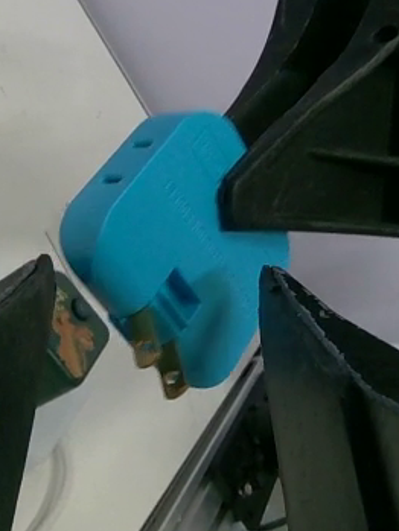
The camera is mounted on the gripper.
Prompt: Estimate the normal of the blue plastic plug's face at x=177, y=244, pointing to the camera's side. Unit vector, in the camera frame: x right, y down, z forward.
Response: x=0.69, y=0.12, z=-0.71

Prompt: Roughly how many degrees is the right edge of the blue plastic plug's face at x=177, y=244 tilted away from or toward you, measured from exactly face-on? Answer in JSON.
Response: {"direction": "away", "degrees": 42}

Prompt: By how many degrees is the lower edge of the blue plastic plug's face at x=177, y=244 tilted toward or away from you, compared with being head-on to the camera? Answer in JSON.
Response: {"direction": "away", "degrees": 7}

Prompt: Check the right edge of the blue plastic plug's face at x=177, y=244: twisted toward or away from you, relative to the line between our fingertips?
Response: away

